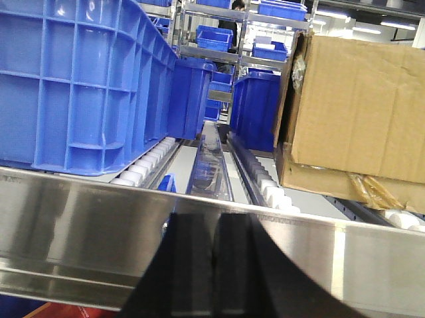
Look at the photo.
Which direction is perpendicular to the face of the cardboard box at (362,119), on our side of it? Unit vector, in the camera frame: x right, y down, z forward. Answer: (-0.04, 0.13, -0.99)
